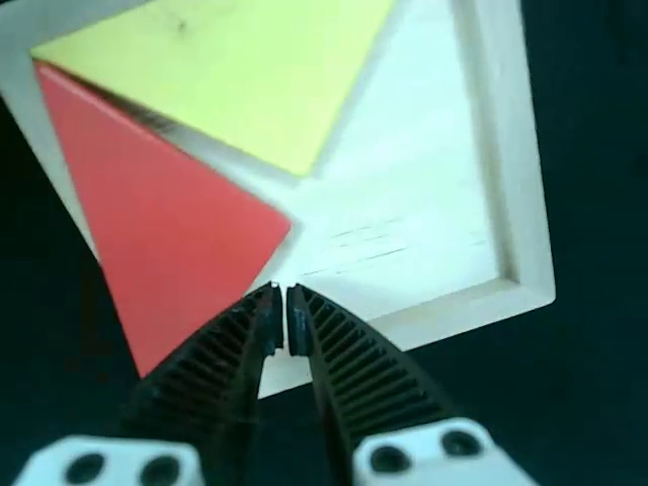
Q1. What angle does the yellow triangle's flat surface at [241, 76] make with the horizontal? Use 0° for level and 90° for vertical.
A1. 2 deg

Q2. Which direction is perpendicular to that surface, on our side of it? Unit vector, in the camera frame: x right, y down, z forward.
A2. x=0.12, y=0.36, z=-0.92

